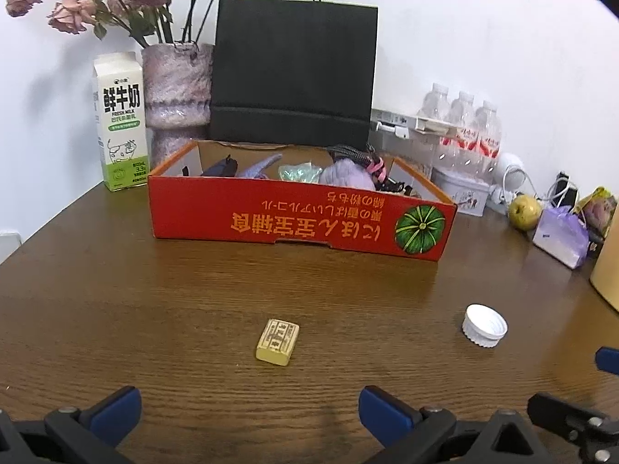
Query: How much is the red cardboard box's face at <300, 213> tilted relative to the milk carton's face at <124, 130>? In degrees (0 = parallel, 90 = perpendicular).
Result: 36 degrees.
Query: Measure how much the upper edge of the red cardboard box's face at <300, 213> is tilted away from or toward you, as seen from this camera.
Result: 24 degrees toward me.
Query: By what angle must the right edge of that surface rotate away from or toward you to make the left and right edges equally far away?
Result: Turn it 3 degrees toward me.
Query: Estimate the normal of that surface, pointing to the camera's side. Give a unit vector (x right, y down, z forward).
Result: [0.07, 0.45, -0.89]
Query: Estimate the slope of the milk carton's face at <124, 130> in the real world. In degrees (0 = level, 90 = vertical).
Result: 89 degrees.
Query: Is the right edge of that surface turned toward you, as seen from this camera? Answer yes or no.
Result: No.
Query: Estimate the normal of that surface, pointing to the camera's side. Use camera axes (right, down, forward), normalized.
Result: [0.64, 0.36, -0.68]
